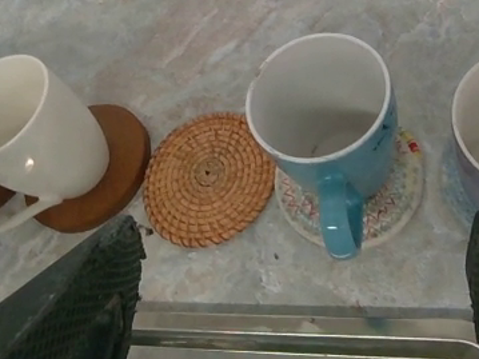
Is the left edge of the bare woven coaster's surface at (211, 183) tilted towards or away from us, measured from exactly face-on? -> Away
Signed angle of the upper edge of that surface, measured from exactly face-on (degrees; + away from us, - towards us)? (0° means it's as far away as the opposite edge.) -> 25
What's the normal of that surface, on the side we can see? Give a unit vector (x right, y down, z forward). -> [-0.33, -0.39, -0.86]
